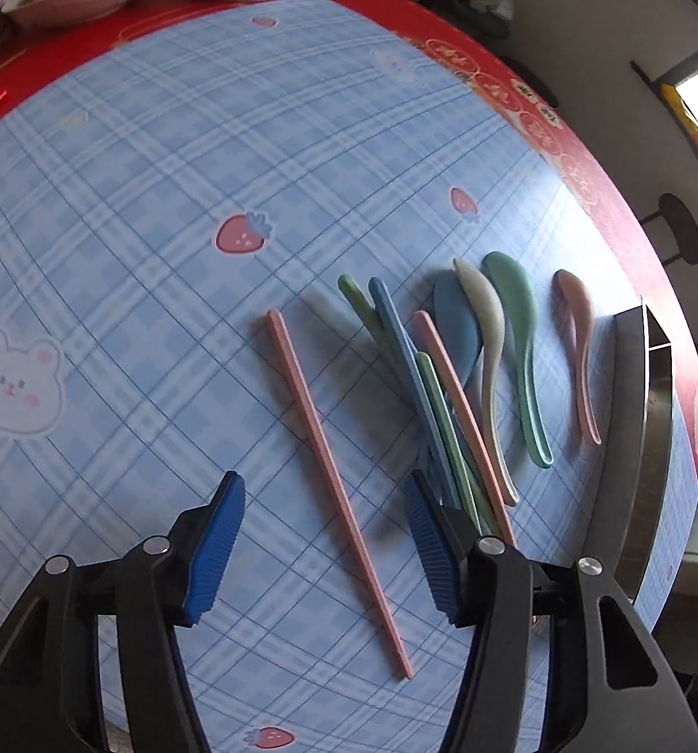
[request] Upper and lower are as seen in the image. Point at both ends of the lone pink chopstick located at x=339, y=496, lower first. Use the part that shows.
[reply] x=411, y=678 and x=271, y=309
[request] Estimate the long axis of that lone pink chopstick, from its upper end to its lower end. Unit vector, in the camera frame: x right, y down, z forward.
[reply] x=0.34, y=0.94, z=0.01
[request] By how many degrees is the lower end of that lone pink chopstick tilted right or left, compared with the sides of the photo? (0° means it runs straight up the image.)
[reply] Right by 21 degrees.
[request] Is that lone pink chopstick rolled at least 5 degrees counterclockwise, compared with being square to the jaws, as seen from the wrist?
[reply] Yes.
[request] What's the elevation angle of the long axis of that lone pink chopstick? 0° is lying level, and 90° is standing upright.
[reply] 1 degree.
